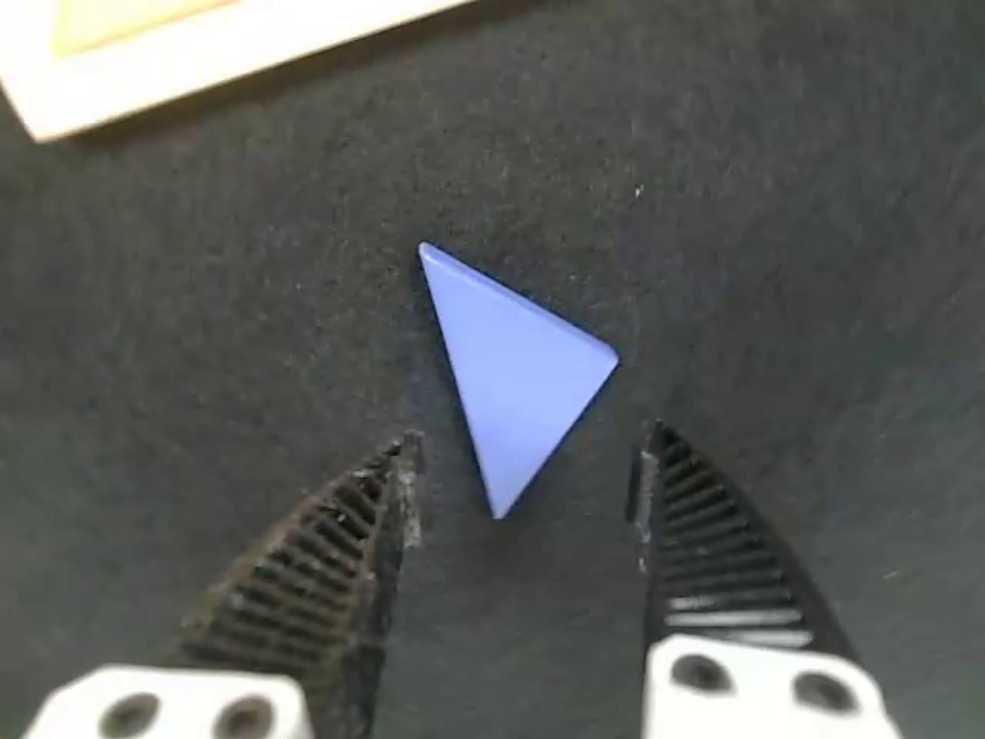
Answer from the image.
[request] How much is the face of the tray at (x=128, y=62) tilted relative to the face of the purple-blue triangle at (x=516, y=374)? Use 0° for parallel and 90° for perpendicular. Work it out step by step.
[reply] Normal (right, down, forward): [0.12, 0.40, -0.91]
Other normal: [0.11, 0.44, -0.89]
Result: 2 degrees.
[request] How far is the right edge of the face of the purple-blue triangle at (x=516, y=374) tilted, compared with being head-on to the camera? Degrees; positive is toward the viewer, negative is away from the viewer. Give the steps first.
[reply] Normal (right, down, forward): [0.11, 0.44, -0.89]
Result: -9
